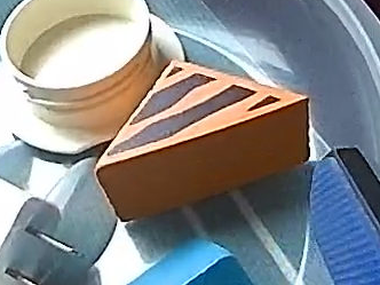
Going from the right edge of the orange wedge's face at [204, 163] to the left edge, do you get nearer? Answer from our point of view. yes
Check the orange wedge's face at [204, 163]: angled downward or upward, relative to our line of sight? downward
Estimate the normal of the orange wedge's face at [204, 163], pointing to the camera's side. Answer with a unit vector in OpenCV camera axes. (0.25, 0.72, -0.65)
